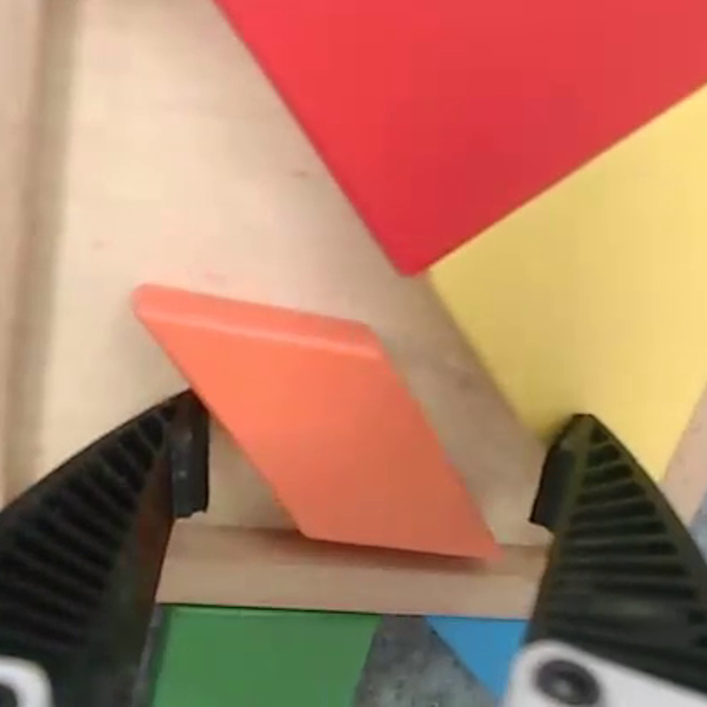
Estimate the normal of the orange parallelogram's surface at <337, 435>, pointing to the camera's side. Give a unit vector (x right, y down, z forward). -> x=0.23, y=0.47, z=-0.85
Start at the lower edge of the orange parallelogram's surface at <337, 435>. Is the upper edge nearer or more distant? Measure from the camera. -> Nearer
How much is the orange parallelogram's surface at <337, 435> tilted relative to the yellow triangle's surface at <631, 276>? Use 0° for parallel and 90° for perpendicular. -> 0°
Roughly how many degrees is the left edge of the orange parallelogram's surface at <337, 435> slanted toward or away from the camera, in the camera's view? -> 14° toward the camera
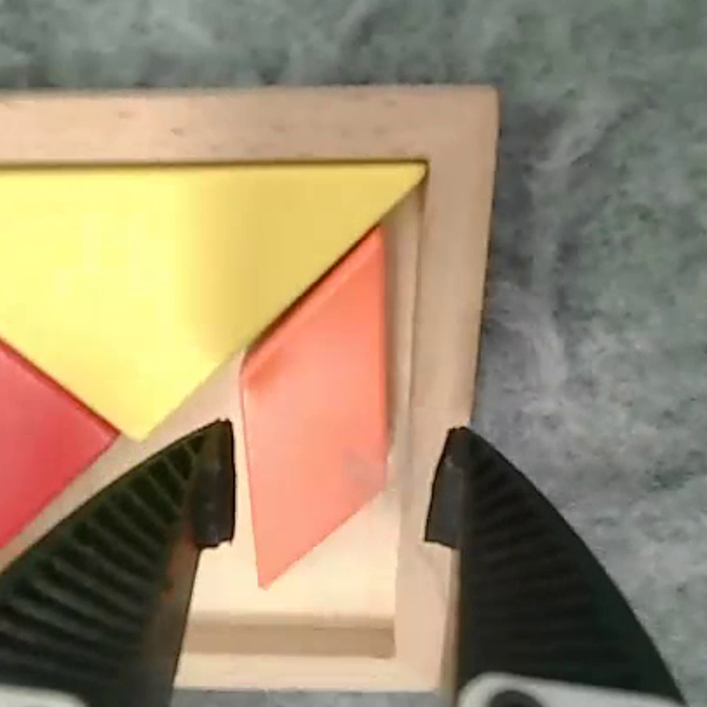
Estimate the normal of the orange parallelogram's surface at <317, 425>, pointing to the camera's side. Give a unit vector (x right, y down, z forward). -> x=0.06, y=0.46, z=-0.89
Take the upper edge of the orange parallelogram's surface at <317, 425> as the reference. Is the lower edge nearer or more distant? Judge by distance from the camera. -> More distant
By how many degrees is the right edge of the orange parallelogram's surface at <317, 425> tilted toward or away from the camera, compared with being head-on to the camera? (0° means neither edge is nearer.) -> 1° away from the camera
